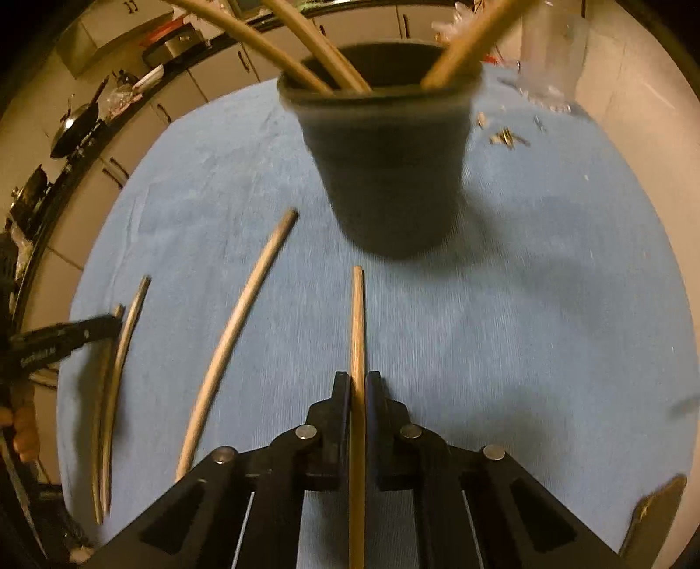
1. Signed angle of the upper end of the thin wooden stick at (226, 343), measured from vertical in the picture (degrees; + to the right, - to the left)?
23
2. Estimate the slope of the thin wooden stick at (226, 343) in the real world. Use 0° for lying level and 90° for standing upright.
0°
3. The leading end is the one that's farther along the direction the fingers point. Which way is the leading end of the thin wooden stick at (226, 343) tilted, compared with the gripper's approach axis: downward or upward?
Up
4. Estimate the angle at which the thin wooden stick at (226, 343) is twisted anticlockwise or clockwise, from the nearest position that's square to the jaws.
Clockwise by 24°
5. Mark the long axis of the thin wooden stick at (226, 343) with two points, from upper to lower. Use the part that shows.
(294, 209) and (180, 483)
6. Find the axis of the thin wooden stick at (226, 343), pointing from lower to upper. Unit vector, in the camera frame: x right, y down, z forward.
[0.36, -0.87, 0.34]
